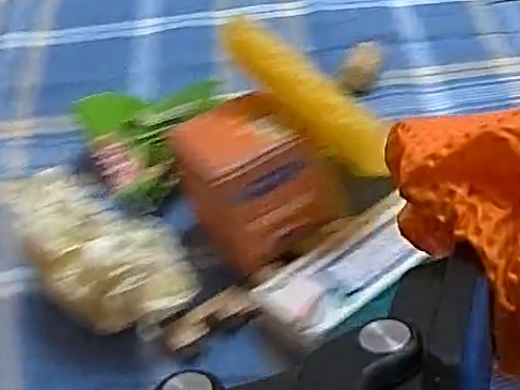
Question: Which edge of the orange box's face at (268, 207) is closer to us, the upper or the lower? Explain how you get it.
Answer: Normal (right, down, forward): (0.50, 0.47, -0.73)
Result: Upper

